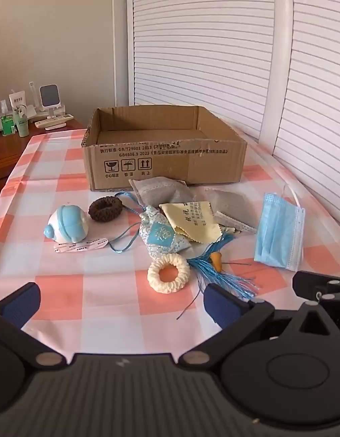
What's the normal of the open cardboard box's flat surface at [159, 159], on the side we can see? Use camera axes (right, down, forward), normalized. (0.20, 0.63, -0.75)
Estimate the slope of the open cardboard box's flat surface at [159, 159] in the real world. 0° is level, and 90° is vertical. 89°.
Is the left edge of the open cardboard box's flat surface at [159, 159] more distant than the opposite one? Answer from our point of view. Nope.
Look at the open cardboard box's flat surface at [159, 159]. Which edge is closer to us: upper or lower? Upper.
